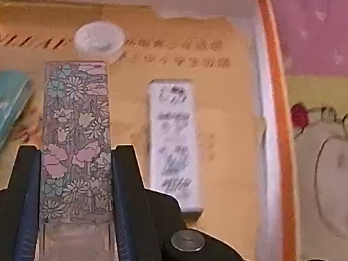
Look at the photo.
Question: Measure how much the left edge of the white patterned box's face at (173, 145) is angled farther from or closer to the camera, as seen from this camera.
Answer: 4° closer

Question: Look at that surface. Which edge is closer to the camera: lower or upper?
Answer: lower

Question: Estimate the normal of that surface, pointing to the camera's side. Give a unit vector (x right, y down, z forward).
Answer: (0.07, -0.50, -0.87)

